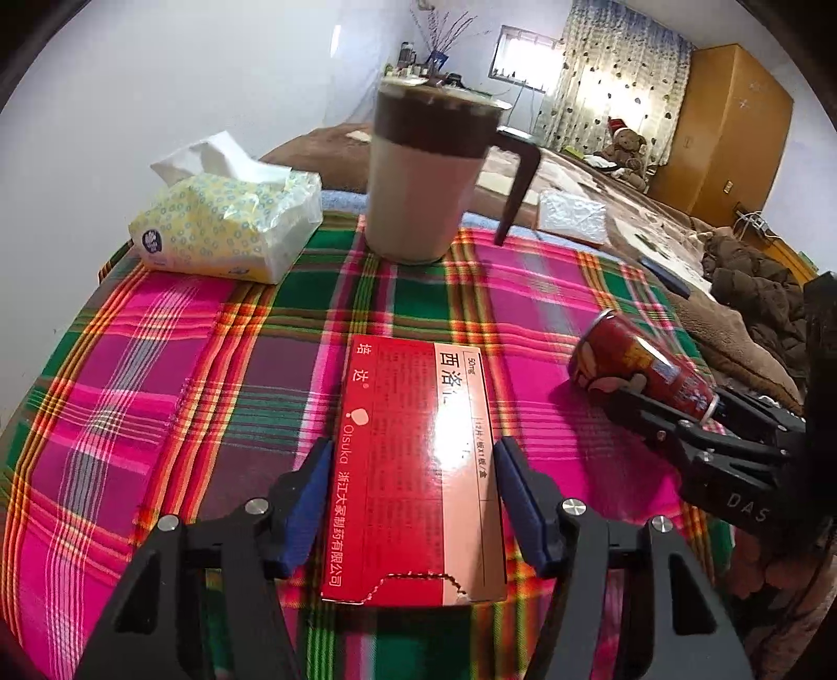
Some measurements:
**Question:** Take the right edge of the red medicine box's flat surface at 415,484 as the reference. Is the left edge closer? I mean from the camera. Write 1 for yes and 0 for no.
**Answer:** 1

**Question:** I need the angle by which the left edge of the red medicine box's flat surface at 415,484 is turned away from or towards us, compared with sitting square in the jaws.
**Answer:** Towards us by 7 degrees.

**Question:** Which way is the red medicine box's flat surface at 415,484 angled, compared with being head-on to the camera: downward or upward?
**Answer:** Upward.

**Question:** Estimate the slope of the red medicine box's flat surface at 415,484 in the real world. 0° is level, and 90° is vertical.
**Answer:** 2 degrees.

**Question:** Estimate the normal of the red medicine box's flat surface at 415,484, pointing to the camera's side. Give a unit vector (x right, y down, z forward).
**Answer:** (0.14, -0.69, -0.71)

